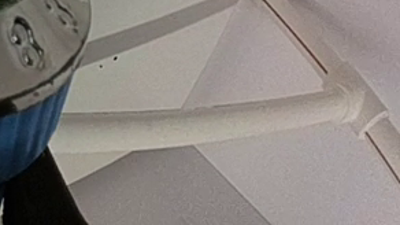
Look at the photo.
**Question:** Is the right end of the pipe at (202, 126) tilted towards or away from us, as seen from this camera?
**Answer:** away

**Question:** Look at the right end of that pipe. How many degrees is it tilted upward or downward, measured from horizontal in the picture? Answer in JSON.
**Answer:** {"direction": "up", "degrees": 6}

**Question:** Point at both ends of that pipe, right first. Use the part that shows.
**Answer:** (352, 101) and (51, 134)

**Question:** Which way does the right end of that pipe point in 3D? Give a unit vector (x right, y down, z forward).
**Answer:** x=0.81, y=-0.04, z=0.59

